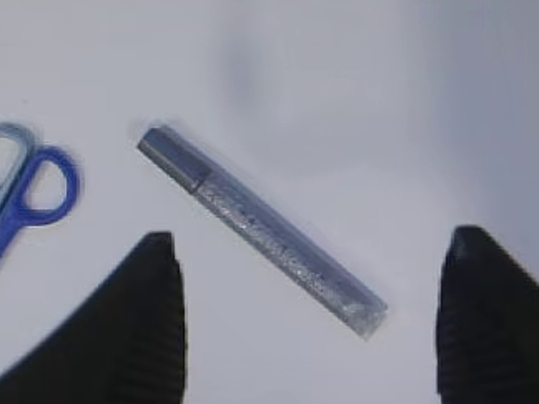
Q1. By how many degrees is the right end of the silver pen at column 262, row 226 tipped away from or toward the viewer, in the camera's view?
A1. 0 degrees.

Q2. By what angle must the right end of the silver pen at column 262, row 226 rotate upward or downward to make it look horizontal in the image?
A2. Turn it up by 40 degrees.

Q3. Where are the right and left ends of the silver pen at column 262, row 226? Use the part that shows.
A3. column 379, row 324 and column 147, row 131

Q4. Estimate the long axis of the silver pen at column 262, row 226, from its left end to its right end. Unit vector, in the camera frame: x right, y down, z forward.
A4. x=0.77, y=0.64, z=-0.01

